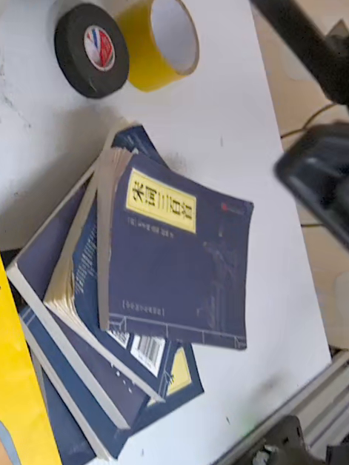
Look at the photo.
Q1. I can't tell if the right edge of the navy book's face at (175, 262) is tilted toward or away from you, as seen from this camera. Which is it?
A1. Away from me

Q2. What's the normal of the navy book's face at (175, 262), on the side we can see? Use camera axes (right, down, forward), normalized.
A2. [0.79, -0.11, -0.60]

